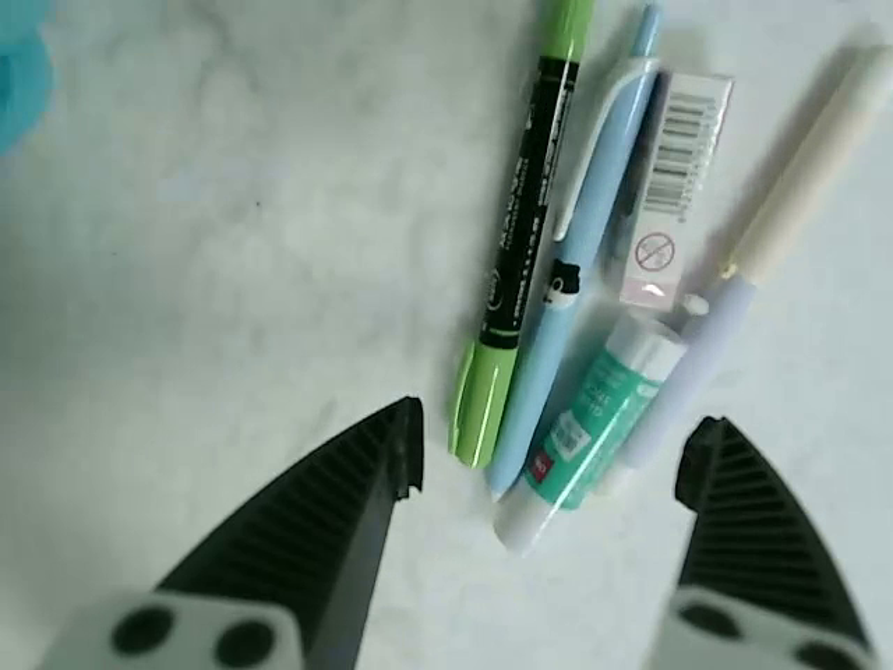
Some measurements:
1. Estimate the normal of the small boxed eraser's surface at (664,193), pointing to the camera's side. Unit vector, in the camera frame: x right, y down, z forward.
x=-0.06, y=0.32, z=-0.95
